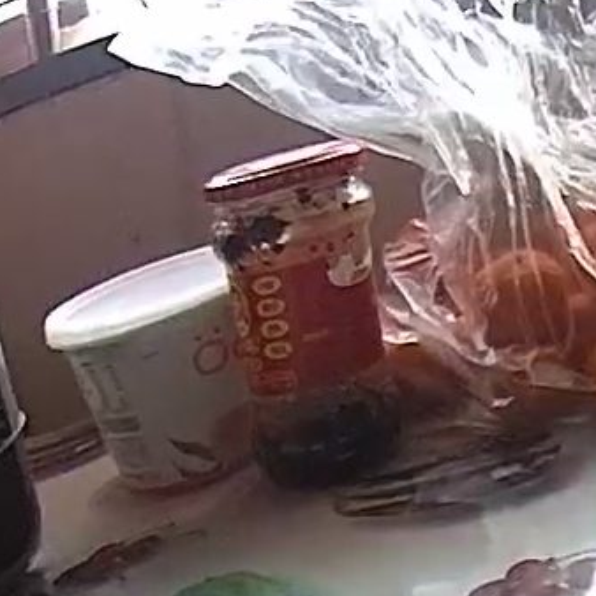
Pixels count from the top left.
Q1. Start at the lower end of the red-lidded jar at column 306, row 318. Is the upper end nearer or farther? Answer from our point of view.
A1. Nearer

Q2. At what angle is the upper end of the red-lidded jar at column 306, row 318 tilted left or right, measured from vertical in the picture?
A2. Left by 12°

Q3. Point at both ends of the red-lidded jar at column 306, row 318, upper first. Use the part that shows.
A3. column 277, row 153 and column 344, row 483

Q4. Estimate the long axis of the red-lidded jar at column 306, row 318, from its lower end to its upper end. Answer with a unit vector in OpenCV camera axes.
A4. (-0.24, -0.95, -0.22)

